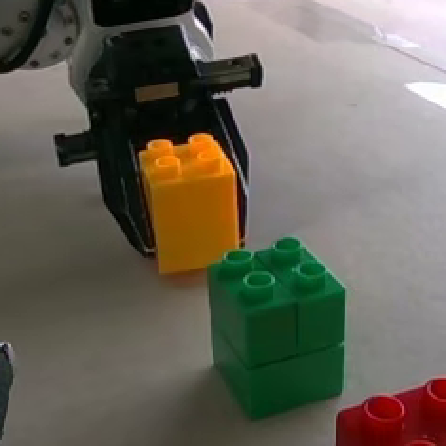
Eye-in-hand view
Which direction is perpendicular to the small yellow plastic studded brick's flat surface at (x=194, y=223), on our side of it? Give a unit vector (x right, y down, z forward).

x=0.23, y=0.52, z=-0.82

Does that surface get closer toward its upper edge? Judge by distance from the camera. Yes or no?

yes

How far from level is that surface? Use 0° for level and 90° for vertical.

85°

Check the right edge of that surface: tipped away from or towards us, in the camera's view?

away

